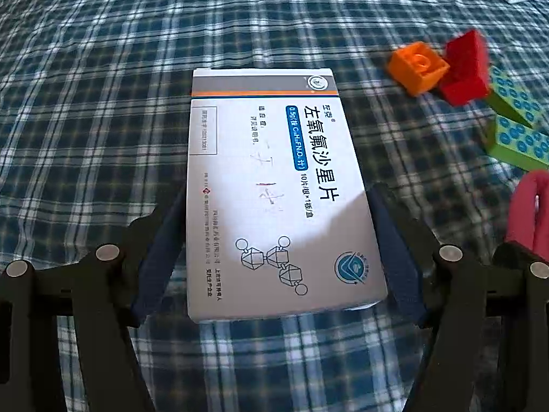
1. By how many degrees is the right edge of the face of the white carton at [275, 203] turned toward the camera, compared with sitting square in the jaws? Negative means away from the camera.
-6
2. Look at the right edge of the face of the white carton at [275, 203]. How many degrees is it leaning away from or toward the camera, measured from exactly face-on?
7 degrees away.
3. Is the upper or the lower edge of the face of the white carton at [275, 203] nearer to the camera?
Lower.
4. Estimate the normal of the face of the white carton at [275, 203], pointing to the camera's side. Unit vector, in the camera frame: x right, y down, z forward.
x=0.11, y=-0.36, z=-0.93
